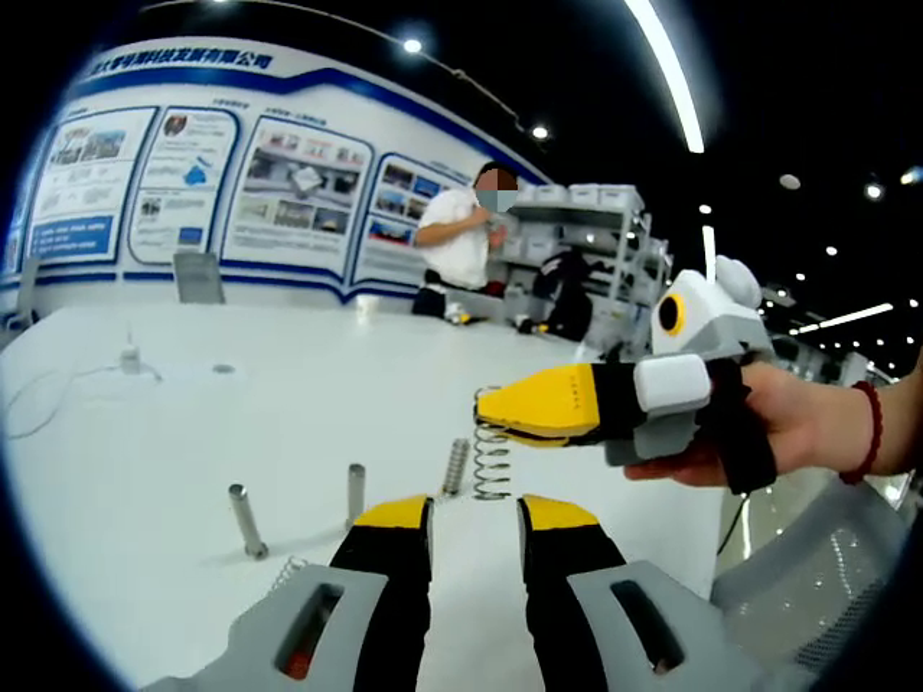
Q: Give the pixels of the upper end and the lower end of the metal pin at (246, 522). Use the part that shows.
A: (235, 484) and (259, 559)
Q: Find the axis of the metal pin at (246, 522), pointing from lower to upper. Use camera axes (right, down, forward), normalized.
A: (0.20, -0.96, -0.20)
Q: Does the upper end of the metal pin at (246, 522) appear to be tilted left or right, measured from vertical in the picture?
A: Left.
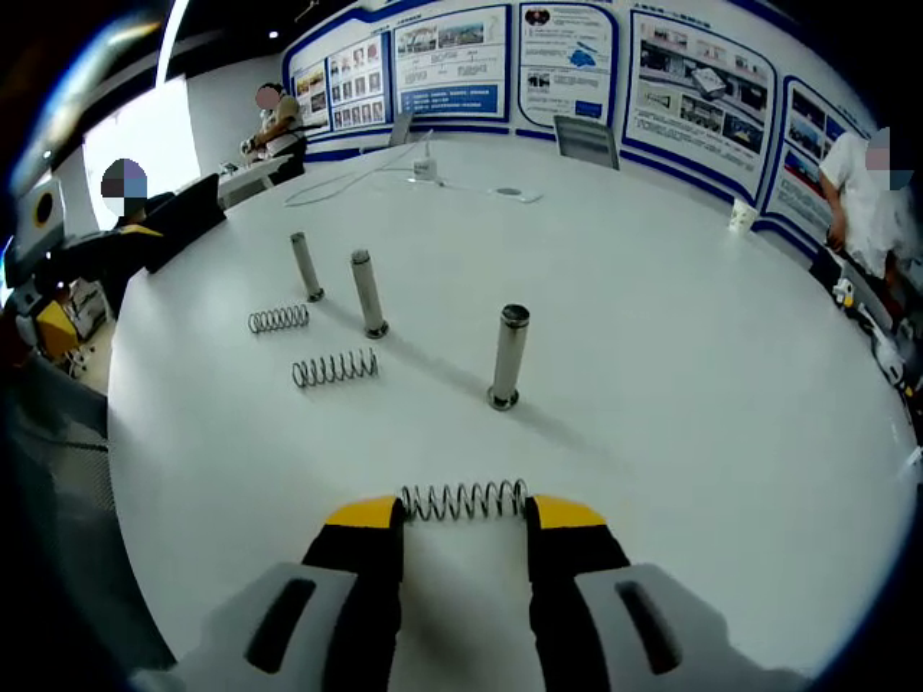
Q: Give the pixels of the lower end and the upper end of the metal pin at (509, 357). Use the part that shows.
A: (500, 410) and (516, 304)
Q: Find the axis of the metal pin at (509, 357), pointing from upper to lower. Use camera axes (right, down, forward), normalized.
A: (0.01, 0.71, 0.70)
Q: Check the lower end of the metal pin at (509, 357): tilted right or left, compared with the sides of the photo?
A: Left.
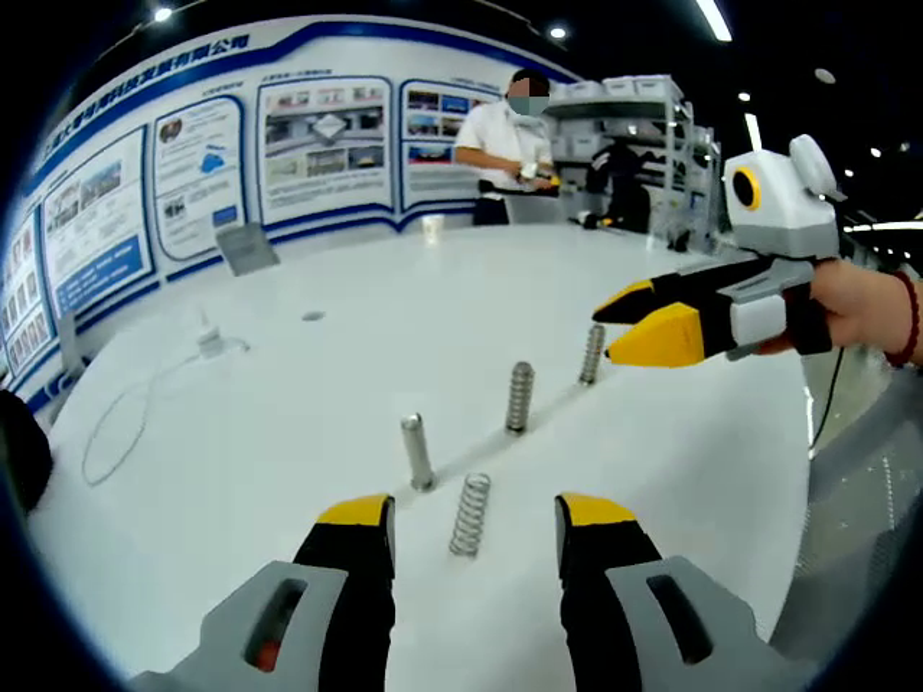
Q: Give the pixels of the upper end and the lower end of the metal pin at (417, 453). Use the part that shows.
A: (409, 415) and (426, 490)
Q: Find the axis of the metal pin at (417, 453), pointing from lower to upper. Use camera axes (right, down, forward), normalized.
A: (-0.04, -0.87, -0.50)
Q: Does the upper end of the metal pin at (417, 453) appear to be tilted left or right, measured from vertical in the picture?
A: Left.
